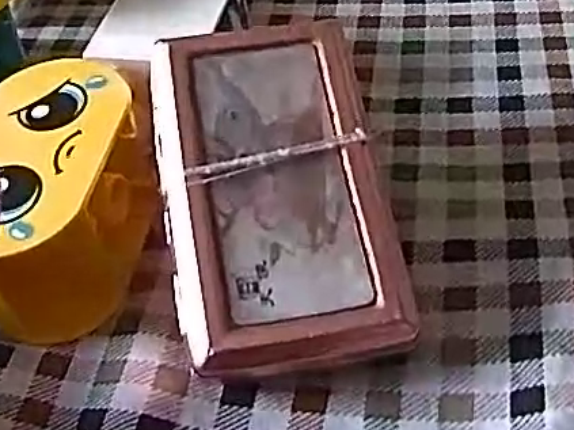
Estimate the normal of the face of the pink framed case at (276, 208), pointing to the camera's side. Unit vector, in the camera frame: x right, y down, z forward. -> (0.00, -0.34, -0.94)
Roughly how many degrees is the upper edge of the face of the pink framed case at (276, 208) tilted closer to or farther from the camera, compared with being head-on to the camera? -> 20° farther.
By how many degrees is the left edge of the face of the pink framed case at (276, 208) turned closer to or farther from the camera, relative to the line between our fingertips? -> 3° closer.
